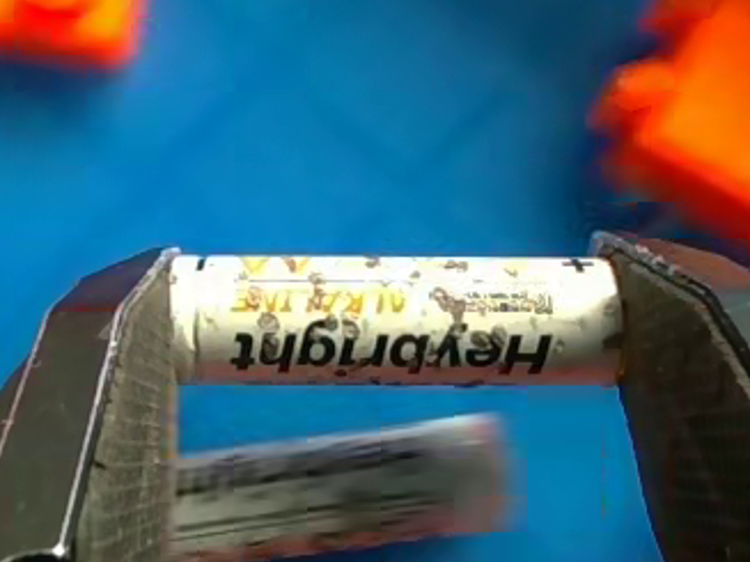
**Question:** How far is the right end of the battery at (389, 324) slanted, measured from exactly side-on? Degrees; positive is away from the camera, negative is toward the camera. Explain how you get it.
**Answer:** Ends: right (620, 318); left (168, 329)
Axis, left to right (right, down, forward): x=1.00, y=-0.03, z=0.02
Result: 2

